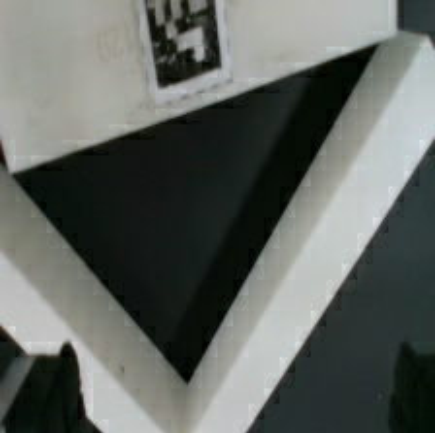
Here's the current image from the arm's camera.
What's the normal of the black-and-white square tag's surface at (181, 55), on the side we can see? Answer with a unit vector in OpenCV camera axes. [-0.02, 0.36, -0.93]
